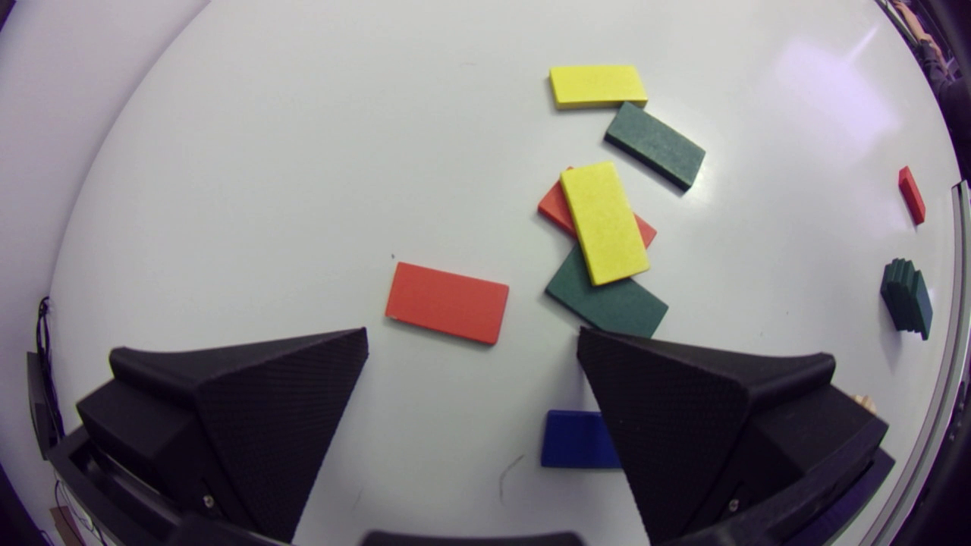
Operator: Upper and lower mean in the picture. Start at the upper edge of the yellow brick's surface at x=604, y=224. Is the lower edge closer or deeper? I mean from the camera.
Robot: closer
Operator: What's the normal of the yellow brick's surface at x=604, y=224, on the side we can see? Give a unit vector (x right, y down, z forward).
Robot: x=-0.07, y=-0.14, z=-0.99
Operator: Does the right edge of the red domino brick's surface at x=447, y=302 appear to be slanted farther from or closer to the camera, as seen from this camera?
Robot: closer
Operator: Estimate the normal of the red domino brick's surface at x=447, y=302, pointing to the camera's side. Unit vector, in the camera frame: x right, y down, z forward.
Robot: x=-0.11, y=-0.17, z=-0.98
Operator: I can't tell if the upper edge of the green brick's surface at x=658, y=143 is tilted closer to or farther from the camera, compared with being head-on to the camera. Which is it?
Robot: farther
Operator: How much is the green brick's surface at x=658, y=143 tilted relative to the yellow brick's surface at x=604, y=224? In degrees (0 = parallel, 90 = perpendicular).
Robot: 1 degree
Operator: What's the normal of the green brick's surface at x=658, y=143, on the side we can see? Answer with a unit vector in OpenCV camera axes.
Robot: x=-0.09, y=-0.14, z=-0.99
